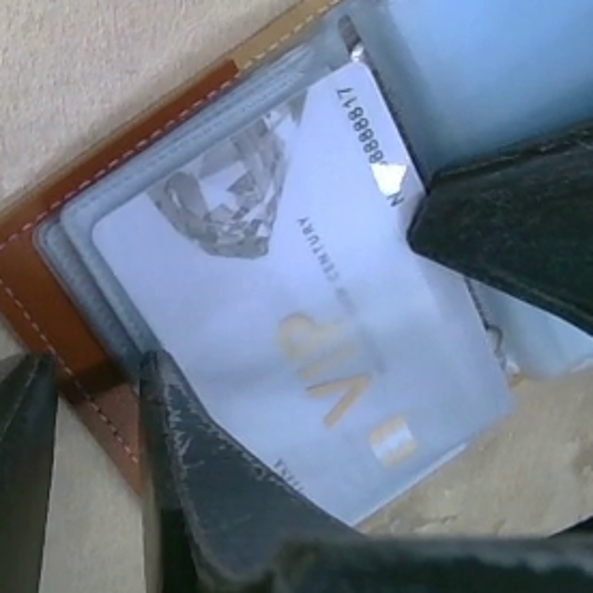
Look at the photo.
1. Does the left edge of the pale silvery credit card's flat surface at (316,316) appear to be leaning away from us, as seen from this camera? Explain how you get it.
Normal (right, down, forward): [0.43, 0.39, -0.81]
Result: no
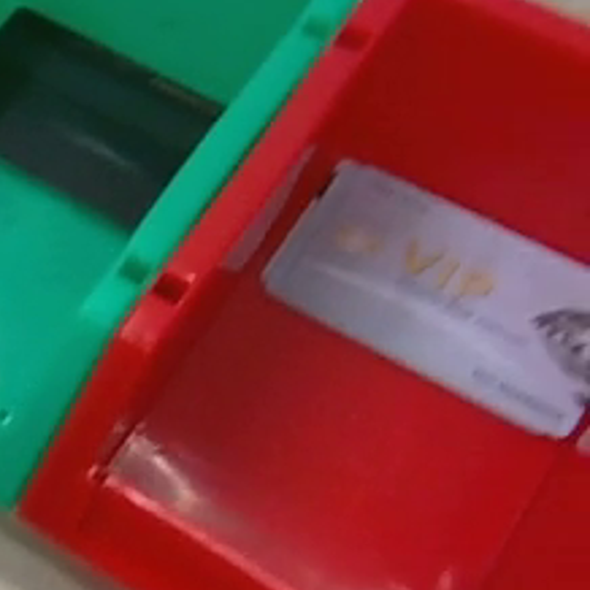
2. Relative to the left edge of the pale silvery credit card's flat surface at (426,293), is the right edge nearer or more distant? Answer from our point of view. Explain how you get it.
Normal (right, down, forward): [0.24, -0.43, -0.87]
Result: more distant
